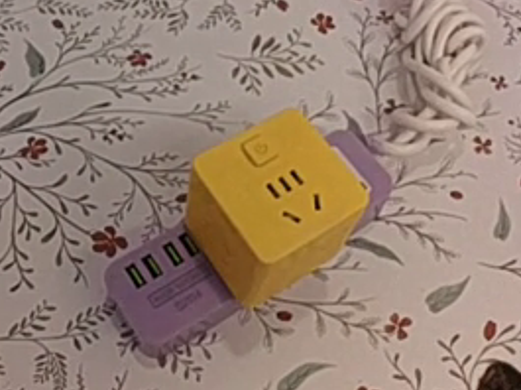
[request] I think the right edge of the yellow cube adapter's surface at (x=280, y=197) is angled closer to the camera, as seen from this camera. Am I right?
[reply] No.
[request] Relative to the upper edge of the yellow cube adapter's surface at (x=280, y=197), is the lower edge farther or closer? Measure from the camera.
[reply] Closer.
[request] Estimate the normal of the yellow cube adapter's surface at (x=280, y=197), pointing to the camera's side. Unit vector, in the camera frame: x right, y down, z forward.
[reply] x=0.14, y=-0.46, z=-0.88
